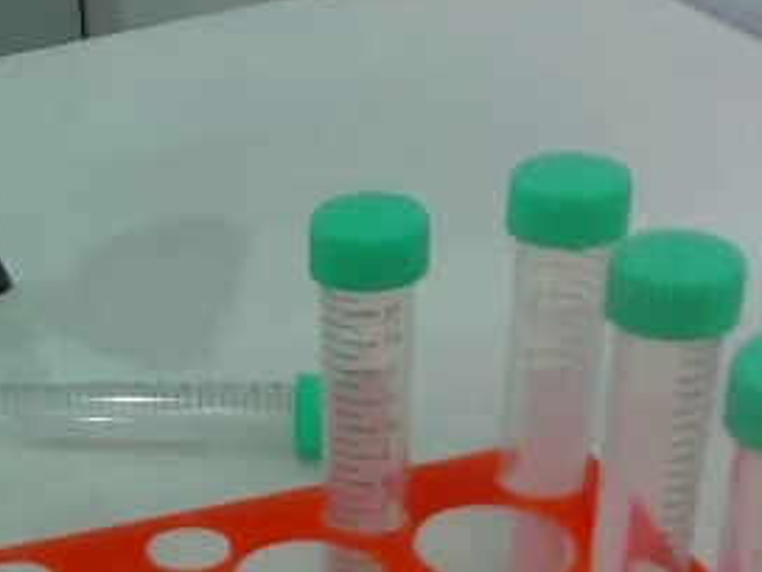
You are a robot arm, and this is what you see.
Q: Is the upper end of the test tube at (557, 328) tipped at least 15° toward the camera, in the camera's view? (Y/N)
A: Y
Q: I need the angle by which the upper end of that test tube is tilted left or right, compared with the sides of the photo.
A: Right by 7°.
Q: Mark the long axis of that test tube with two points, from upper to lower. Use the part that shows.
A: (577, 155) and (537, 497)
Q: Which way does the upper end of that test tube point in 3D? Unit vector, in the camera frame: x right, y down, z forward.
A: x=0.02, y=-0.85, z=-0.53
